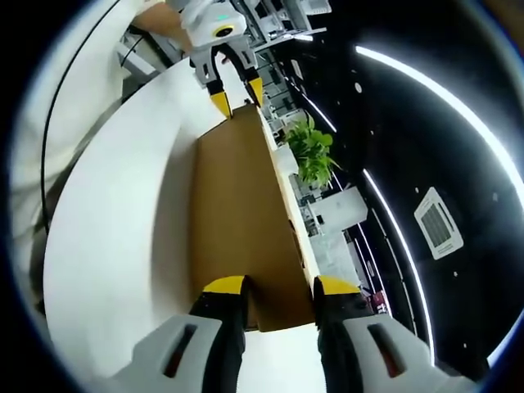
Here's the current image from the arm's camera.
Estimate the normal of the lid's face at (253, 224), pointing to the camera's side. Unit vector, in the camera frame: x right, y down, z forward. [-0.47, -0.45, -0.76]
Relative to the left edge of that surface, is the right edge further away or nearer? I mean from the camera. nearer
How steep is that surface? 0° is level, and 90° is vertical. 88°
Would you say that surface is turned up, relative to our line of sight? yes
